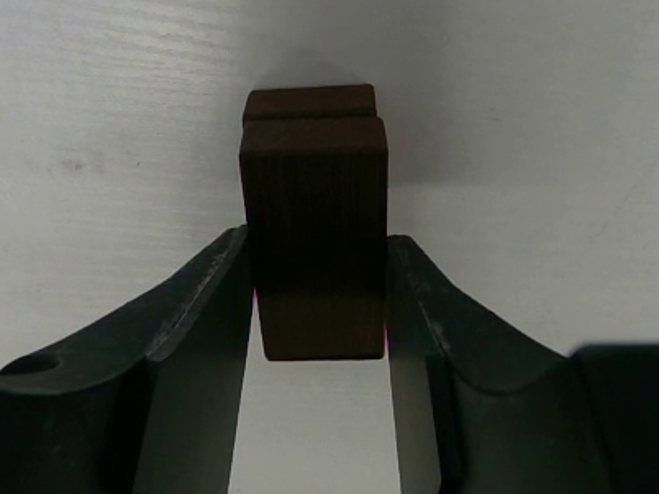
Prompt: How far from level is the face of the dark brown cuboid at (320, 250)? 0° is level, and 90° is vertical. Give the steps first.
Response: Normal (right, down, forward): (-0.03, 0.61, -0.79)
Up: (-0.01, 0.62, -0.79)
Result: 1 deg

